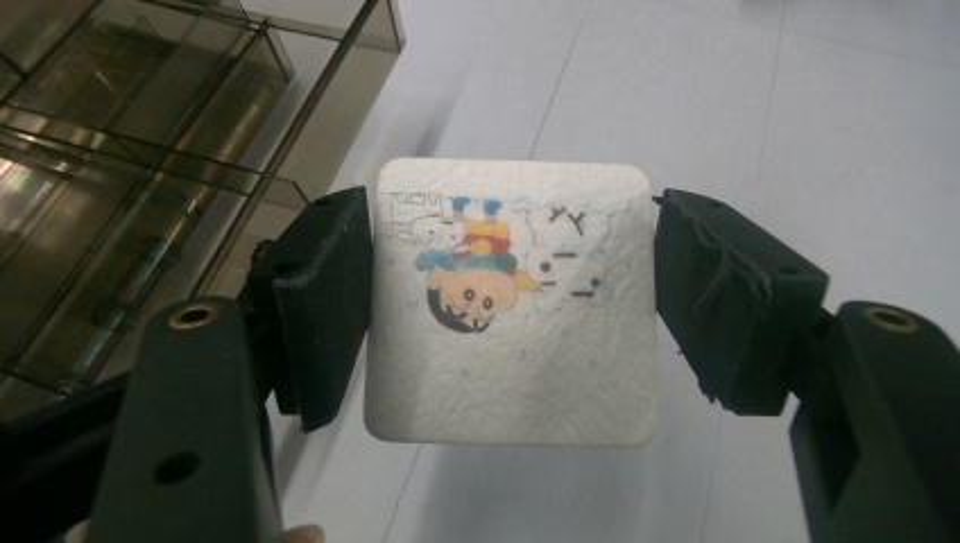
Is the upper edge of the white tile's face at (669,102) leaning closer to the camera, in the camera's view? No
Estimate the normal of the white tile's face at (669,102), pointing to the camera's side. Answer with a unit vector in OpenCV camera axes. [-0.02, -0.40, -0.92]
